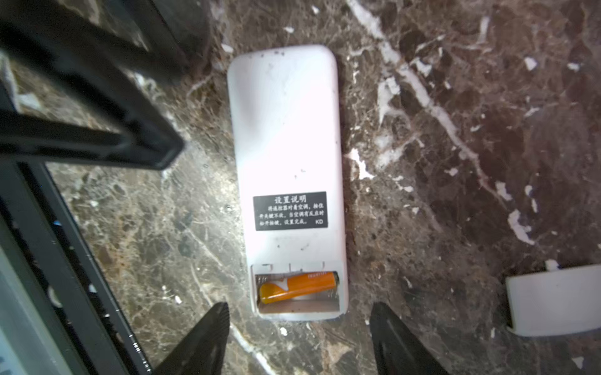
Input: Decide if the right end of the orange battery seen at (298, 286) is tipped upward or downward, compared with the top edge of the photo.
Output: Up.
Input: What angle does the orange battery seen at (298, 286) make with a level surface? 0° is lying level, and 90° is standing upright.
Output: 2°.
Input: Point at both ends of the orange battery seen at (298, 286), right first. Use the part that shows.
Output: (336, 278) and (259, 294)
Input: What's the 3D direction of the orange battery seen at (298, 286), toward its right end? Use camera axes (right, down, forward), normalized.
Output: (0.97, -0.23, -0.06)
